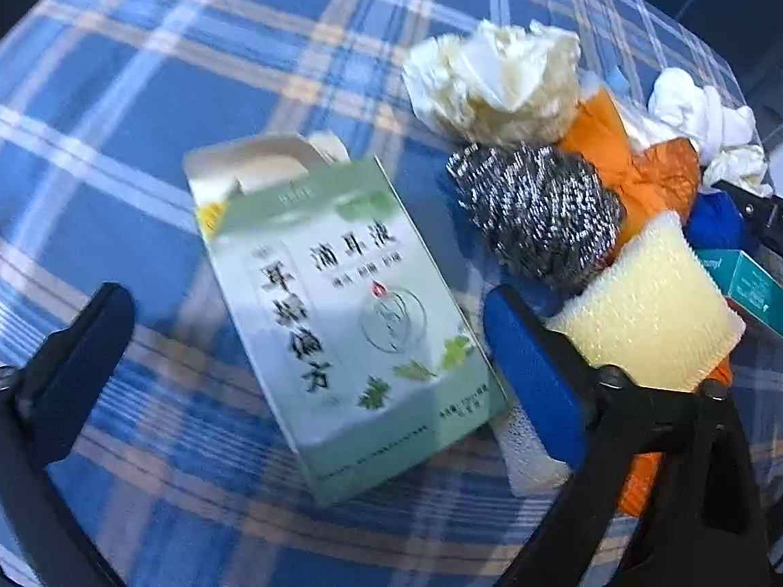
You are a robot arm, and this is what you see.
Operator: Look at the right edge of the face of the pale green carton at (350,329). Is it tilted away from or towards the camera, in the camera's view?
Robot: Away from the camera.
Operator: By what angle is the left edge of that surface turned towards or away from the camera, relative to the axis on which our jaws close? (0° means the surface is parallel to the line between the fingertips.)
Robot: Towards the camera by 7°.
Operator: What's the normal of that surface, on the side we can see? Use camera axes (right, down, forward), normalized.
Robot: (0.31, -0.22, -0.92)
